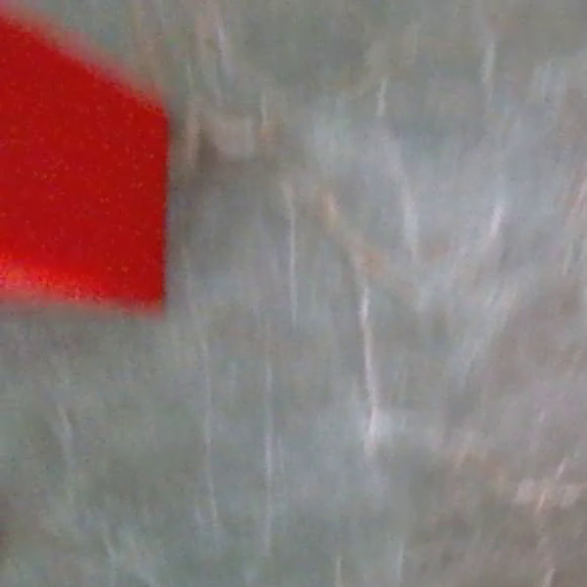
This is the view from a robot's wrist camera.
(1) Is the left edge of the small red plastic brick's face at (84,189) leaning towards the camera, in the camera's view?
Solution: Yep.
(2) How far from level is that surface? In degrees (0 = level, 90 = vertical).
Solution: 90 degrees.
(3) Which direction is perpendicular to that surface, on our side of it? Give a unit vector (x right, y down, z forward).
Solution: [0.87, -0.03, -0.50]
